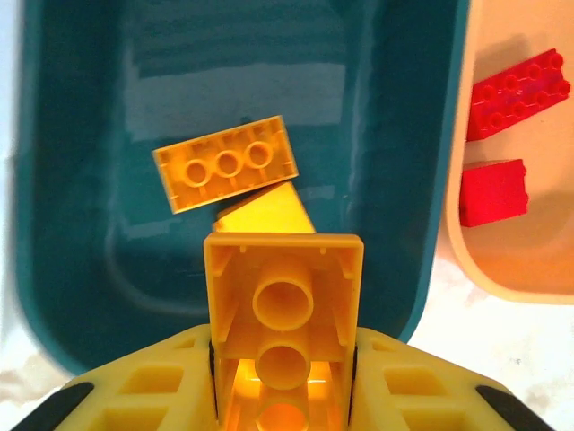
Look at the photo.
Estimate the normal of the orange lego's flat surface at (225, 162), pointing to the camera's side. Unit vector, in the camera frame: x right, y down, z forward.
x=0.18, y=0.12, z=-0.98
